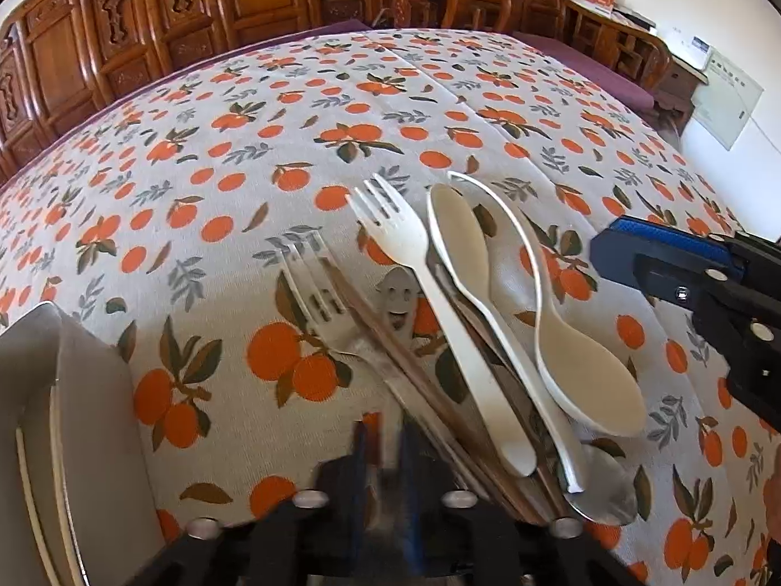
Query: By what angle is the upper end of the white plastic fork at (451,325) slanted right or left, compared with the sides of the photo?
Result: 28° left
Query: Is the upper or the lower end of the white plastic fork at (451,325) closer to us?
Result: the lower end
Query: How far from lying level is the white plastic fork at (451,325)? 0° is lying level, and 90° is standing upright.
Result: 0°
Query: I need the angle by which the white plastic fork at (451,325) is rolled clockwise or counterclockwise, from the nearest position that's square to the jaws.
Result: 28° counterclockwise
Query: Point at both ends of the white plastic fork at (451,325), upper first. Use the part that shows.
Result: (366,179) and (526,476)
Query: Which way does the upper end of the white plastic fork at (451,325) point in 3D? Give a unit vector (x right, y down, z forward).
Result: [-0.38, -0.78, 0.50]
